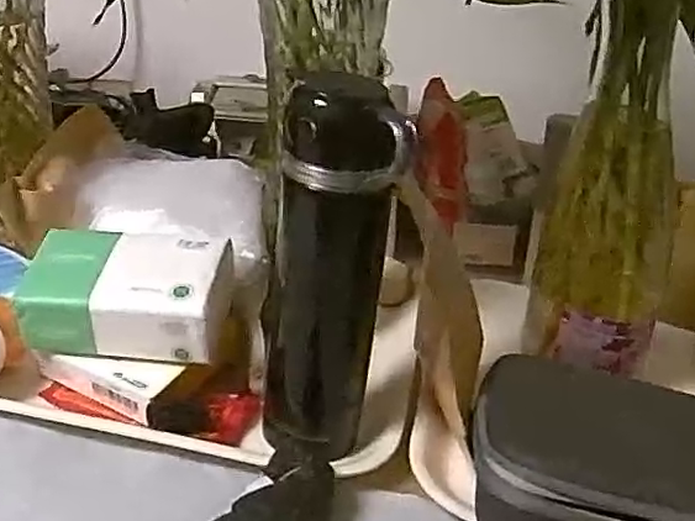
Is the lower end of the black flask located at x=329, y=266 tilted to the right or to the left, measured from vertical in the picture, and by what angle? 7 degrees left.
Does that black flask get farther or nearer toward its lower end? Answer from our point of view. Farther.
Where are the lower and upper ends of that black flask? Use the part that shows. x=301, y=458 and x=347, y=73
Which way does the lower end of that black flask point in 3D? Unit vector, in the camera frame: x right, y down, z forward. (-0.13, 0.87, 0.47)
